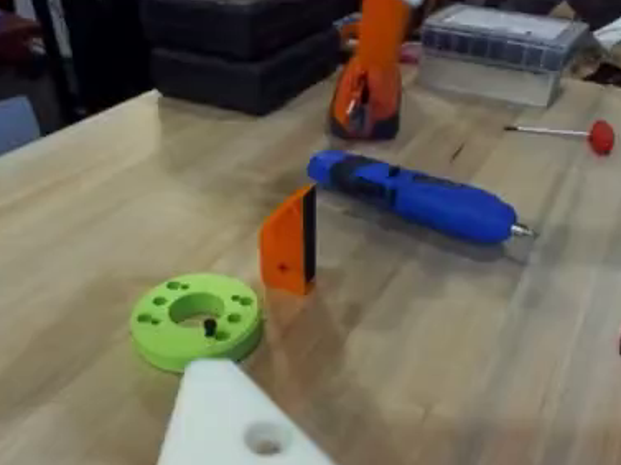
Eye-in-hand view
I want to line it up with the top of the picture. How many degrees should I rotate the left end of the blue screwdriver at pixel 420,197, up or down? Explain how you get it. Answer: Ends: left 309,161; right 534,234
Result: Turn it down by 18 degrees
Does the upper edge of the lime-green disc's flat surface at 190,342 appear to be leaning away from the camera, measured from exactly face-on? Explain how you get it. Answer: Normal (right, down, forward): x=-0.01, y=-0.84, z=-0.55
Result: Yes
